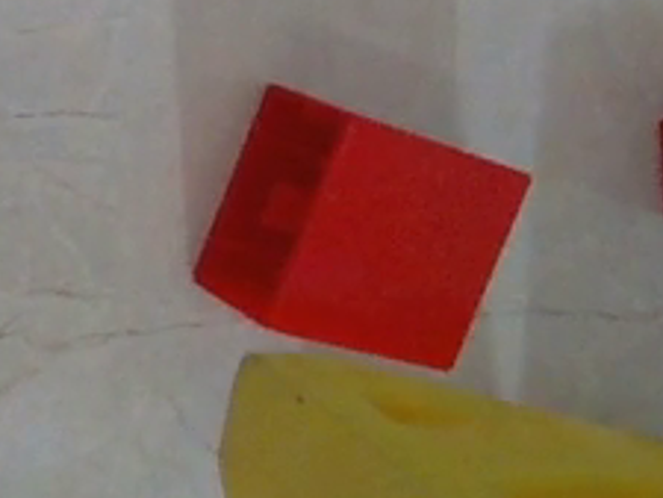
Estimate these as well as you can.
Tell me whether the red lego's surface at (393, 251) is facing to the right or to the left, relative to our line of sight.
Right
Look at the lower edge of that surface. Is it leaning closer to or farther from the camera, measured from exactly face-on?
Farther
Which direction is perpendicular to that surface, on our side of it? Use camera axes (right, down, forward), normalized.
[0.68, 0.37, -0.64]
